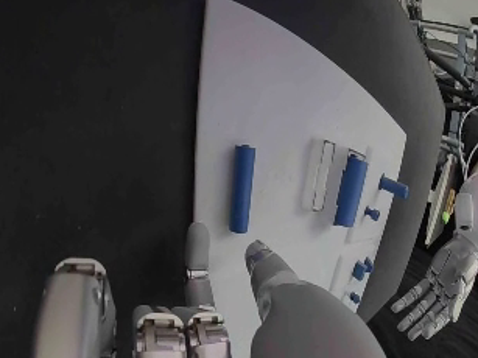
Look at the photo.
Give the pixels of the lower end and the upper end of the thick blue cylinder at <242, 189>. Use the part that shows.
<238, 233> and <245, 145>
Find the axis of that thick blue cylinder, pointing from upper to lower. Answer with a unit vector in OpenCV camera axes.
(-0.09, 0.98, 0.15)
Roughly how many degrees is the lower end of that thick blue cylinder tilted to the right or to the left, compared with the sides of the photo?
to the left by 5 deg
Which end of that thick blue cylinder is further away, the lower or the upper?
the lower end
